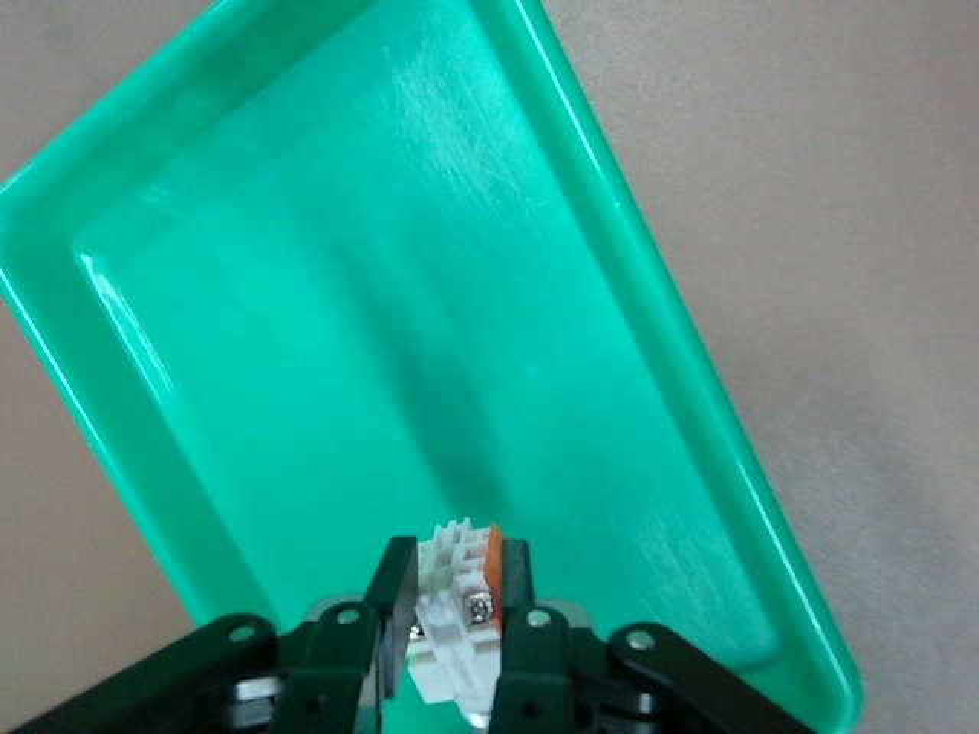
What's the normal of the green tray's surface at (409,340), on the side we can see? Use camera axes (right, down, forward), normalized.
x=-0.24, y=0.22, z=-0.95
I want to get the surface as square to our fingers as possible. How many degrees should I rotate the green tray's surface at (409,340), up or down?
turn it 8° up
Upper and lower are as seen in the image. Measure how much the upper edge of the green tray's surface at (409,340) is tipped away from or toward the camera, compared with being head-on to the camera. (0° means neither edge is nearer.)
11° toward
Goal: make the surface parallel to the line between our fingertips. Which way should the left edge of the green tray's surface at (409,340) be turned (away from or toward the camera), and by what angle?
turn it 14° toward the camera
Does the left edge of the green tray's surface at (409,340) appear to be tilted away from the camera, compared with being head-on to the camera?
yep
